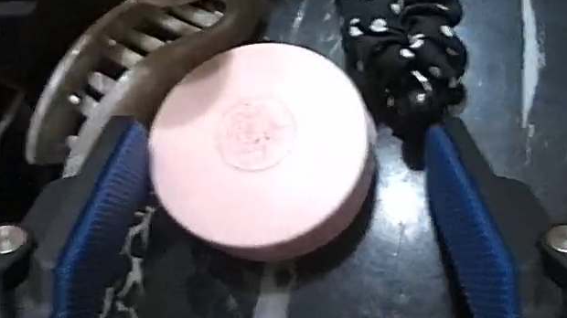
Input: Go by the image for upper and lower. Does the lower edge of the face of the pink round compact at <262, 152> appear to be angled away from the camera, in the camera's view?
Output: no
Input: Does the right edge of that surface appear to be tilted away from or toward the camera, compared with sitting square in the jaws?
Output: toward
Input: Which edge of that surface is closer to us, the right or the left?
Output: right
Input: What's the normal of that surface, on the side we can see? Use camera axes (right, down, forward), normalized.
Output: (-0.20, -0.30, -0.93)
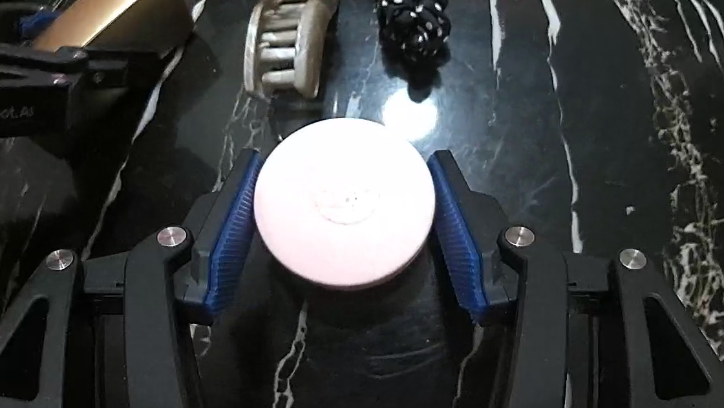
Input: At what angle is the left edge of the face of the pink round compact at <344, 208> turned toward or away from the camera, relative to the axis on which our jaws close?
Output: away by 1°
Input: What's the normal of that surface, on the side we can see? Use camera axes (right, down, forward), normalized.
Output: (0.03, -0.27, -0.96)
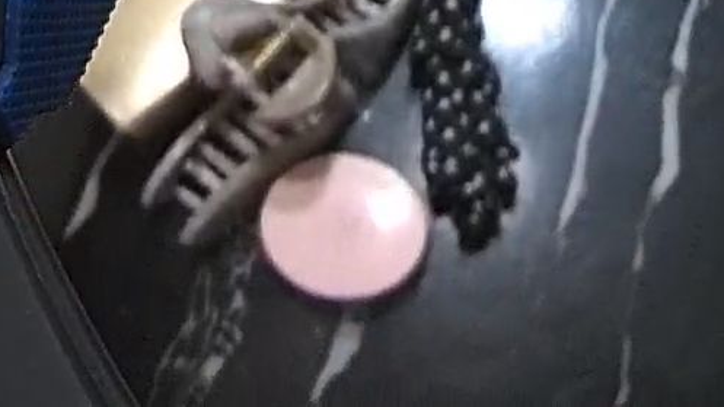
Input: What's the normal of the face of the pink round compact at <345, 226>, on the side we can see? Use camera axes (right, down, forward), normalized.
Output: (-0.10, -0.23, -0.97)
